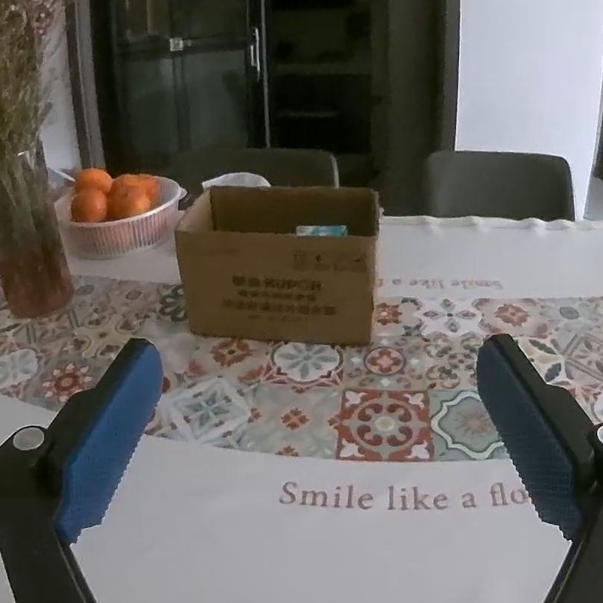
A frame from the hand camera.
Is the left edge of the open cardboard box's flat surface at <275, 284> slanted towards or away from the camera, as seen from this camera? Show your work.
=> Normal (right, down, forward): [-0.14, 0.56, -0.81]
Result: away from the camera
